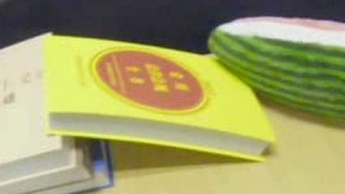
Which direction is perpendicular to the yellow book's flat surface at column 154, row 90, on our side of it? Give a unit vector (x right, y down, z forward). [0.28, -0.77, -0.57]
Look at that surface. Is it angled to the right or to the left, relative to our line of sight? right
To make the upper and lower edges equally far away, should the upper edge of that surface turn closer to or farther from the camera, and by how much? turn it 54 deg closer to the camera
